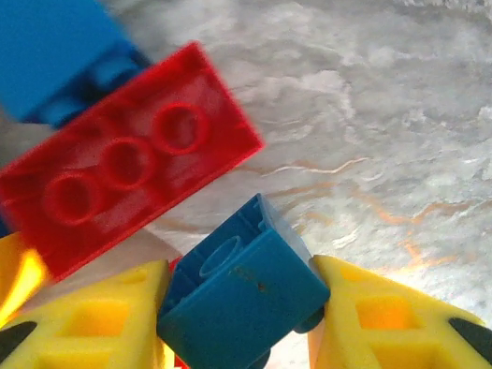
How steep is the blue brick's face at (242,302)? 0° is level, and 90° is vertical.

5°

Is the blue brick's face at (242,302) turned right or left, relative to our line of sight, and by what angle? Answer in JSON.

{"direction": "right", "degrees": 5}

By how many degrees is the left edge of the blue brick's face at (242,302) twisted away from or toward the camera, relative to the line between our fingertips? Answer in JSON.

{"direction": "toward", "degrees": 4}

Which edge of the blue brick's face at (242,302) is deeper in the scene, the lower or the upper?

the lower edge

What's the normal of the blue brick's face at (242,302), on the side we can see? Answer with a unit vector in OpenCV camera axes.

(0.09, 0.17, -0.98)

